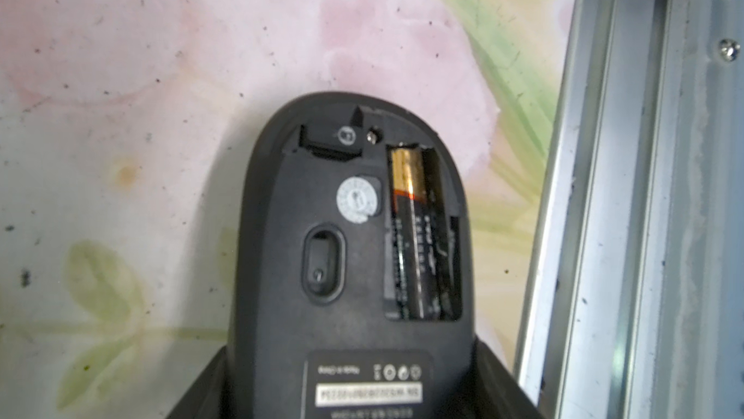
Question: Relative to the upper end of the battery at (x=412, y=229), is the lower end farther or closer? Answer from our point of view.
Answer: Closer

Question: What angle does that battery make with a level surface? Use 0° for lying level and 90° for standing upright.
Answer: 13°

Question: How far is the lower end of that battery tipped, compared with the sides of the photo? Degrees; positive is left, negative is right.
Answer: -4

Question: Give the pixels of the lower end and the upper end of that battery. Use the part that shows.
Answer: (x=418, y=320) and (x=406, y=146)

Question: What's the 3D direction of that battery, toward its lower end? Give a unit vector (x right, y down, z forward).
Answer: x=0.03, y=0.97, z=-0.25

